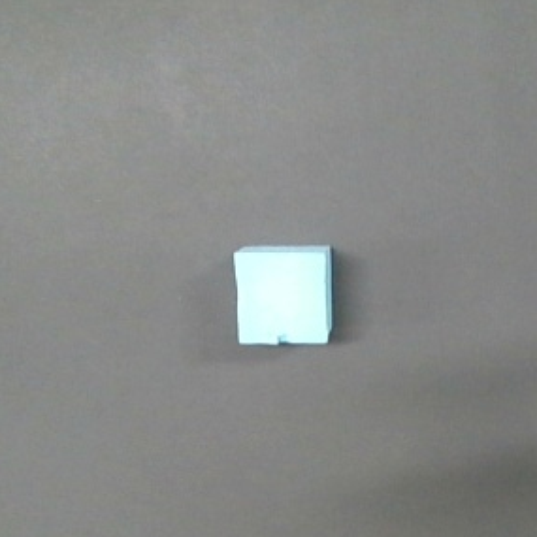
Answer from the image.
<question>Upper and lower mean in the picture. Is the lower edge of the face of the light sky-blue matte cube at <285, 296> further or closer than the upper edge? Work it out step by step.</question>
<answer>Normal (right, down, forward): [-0.18, 0.16, -0.97]
Result: Further</answer>
